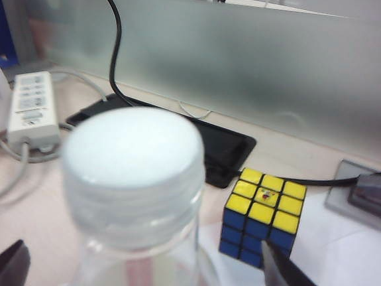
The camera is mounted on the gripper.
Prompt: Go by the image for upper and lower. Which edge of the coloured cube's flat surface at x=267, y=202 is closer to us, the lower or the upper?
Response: Lower

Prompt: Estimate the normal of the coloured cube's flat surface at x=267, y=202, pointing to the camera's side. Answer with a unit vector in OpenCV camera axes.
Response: (0.03, -0.80, -0.60)

